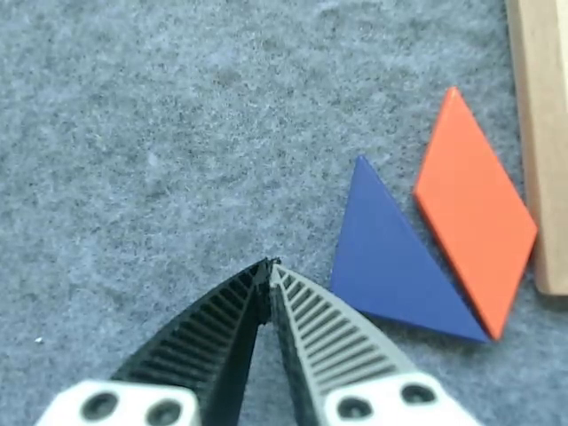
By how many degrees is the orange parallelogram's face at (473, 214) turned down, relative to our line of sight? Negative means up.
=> -3
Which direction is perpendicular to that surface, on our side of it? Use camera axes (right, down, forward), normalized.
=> [-0.15, -0.06, -0.99]
